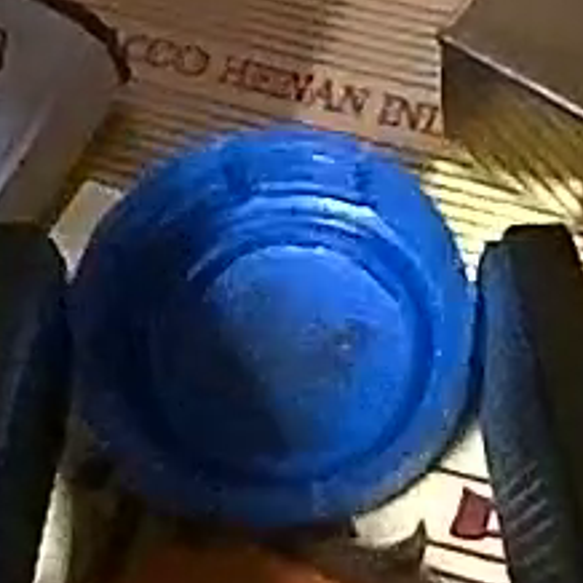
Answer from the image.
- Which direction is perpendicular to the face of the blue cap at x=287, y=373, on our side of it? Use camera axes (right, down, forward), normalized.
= (-0.13, -0.25, -0.96)
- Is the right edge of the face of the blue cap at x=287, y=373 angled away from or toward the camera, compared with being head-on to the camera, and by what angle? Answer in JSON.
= {"direction": "toward", "degrees": 8}
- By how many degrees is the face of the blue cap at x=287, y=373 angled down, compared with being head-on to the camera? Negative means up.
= -12
